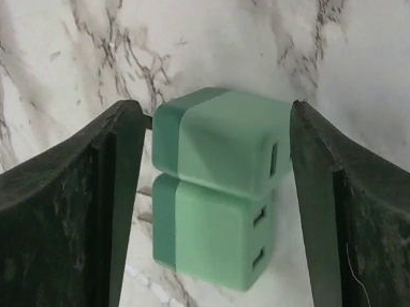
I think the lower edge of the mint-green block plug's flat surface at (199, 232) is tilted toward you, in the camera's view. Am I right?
No
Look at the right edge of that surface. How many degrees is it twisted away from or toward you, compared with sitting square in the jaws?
25 degrees toward
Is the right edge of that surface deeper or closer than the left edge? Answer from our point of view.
Closer
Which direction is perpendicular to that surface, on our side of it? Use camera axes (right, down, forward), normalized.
[-0.48, 0.32, -0.82]
